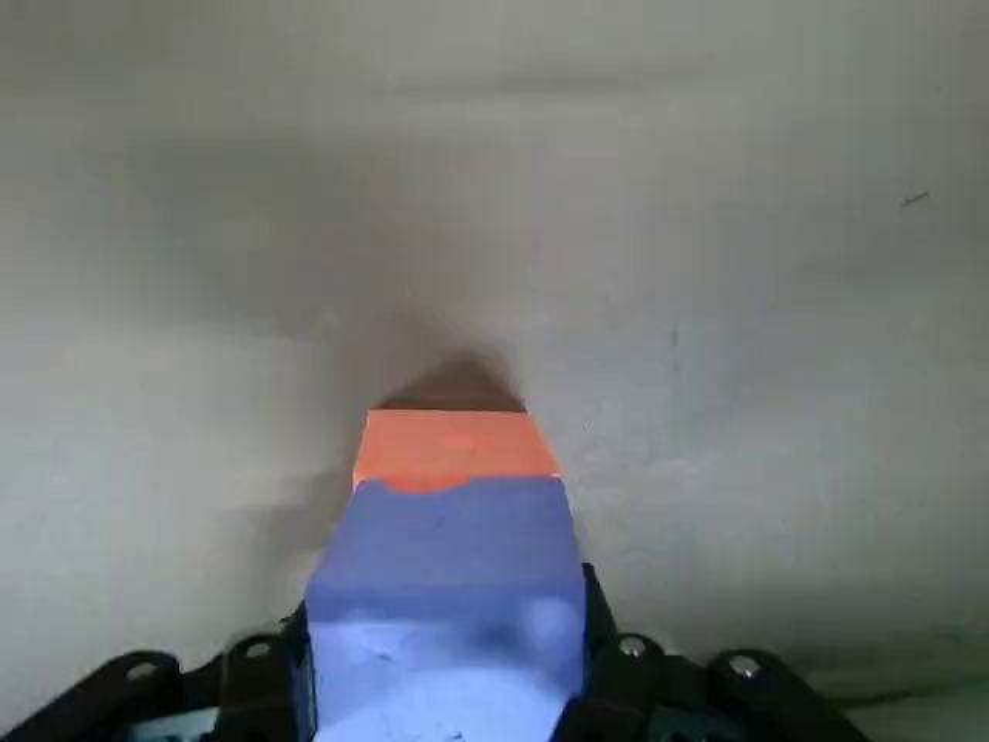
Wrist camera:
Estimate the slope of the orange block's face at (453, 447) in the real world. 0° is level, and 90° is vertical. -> 88°
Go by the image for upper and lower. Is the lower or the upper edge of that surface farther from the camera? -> upper
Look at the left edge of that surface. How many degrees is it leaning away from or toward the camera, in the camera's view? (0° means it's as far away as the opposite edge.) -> 3° toward
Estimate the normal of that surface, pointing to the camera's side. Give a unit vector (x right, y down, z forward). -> (0.04, -0.98, -0.21)
